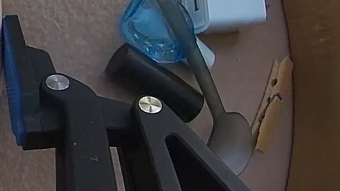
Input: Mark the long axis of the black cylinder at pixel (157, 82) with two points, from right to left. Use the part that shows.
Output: (201, 109) and (112, 54)
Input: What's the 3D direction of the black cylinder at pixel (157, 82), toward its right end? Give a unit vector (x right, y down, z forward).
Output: (0.76, 0.48, 0.45)
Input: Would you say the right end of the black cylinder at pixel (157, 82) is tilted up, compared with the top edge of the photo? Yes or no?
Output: No.
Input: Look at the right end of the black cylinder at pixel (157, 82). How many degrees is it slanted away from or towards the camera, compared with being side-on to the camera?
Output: 24° away.
